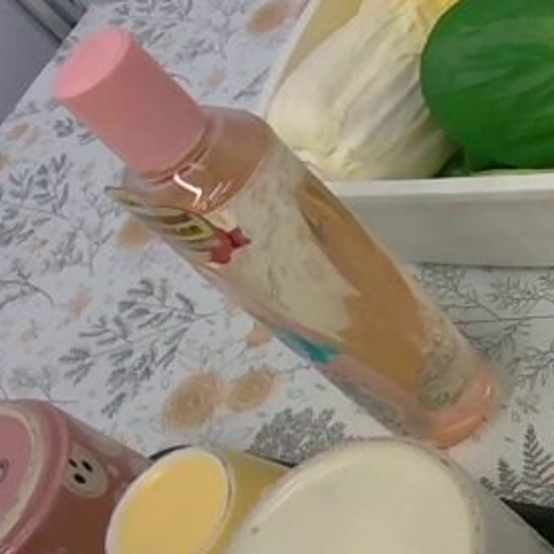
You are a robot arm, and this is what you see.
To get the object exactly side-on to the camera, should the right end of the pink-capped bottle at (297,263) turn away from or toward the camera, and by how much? Turn it 24 deg toward the camera.
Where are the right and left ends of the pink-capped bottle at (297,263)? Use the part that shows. (474,430) and (71,49)
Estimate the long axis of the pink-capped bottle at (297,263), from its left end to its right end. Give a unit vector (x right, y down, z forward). (0.67, 0.64, 0.37)
